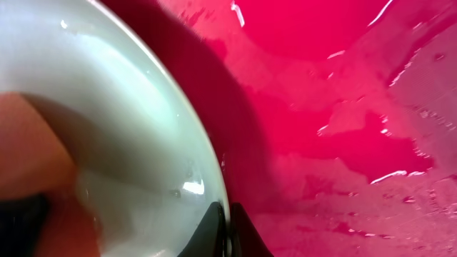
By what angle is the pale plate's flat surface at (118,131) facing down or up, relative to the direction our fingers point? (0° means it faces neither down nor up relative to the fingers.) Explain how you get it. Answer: Normal (right, down, forward): (-0.20, 0.32, -0.92)
Fingers: (0.00, -0.42, 0.91)
Result: 5° up
